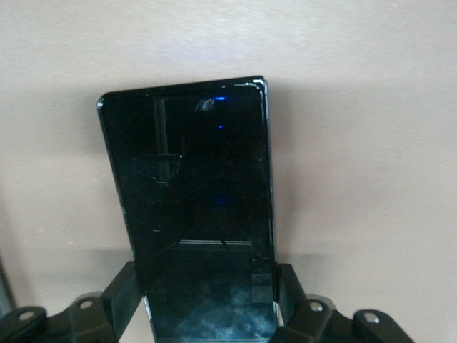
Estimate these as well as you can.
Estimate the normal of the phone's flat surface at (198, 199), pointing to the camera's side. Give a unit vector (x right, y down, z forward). [-0.07, 0.35, -0.93]
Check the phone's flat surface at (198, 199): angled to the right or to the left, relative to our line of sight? Left.
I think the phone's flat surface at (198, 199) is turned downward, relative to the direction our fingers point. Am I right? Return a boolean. True
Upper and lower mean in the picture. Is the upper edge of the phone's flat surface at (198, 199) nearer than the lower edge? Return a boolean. True
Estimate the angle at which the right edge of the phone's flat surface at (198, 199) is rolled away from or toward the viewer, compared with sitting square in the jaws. Toward by 5°.
